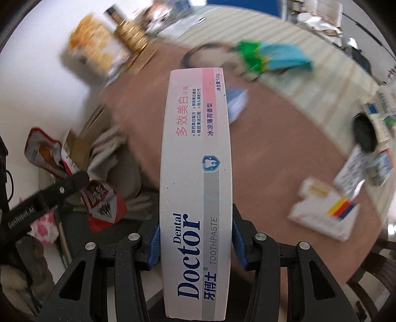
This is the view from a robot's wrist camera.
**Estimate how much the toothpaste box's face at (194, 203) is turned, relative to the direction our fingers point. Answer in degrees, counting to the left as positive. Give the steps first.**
Normal (right, down, forward): x=-0.05, y=-0.25, z=-0.97
Fingers: x=0.00, y=-0.21, z=0.98
Result: 4

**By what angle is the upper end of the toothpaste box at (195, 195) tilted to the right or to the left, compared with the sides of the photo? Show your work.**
Ends: upper (193, 67); lower (199, 321)
Result: left by 1°

